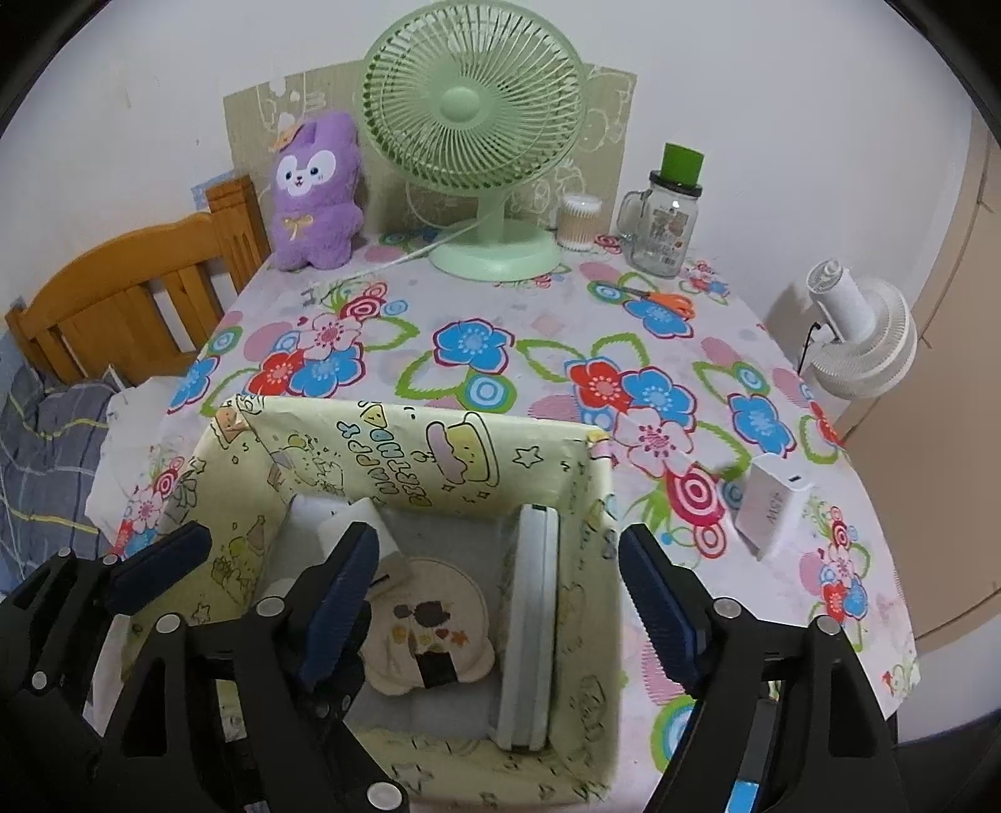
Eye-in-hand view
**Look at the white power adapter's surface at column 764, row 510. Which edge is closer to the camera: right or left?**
the right edge

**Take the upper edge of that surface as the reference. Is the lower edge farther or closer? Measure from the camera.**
farther

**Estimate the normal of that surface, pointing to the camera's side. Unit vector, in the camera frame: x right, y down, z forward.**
[-0.97, 0.16, -0.18]

